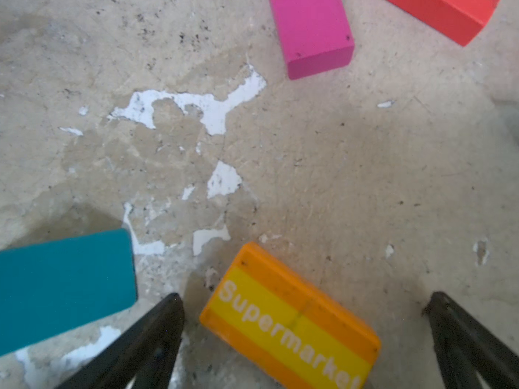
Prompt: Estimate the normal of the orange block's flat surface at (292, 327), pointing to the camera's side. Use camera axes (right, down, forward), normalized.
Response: x=-0.19, y=-0.07, z=-0.98

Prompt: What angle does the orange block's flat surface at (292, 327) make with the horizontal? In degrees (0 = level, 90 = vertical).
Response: 1°.

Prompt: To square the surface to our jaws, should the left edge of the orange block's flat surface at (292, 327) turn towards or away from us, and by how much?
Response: Turn it towards us by 1°.

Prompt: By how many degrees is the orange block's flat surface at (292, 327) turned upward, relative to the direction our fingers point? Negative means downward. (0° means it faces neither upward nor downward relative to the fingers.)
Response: 36

